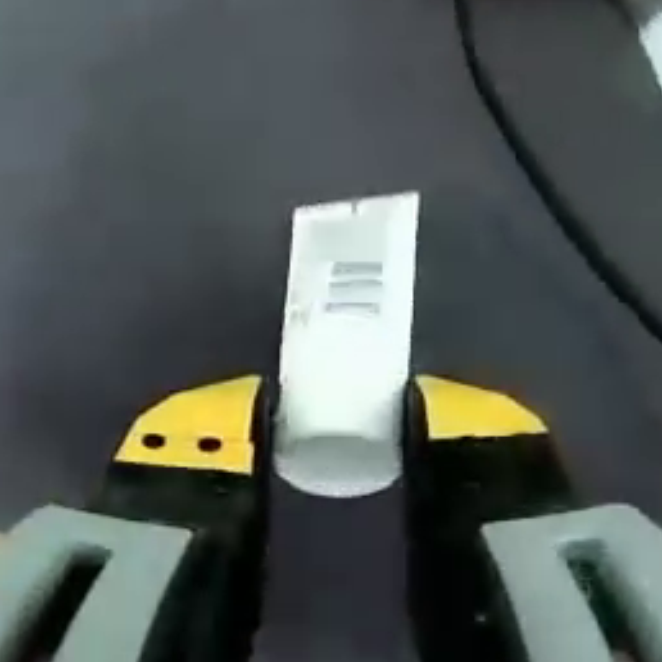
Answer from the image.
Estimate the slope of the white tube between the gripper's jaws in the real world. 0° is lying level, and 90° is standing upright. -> 2 degrees
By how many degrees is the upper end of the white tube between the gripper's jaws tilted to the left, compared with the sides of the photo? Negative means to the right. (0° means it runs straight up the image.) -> -6
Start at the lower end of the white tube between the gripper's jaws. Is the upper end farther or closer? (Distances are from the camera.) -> farther
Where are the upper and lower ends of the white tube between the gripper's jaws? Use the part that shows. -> x=363, y=191 and x=333, y=497
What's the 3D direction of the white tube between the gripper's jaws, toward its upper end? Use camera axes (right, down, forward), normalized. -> [0.10, -0.92, 0.38]
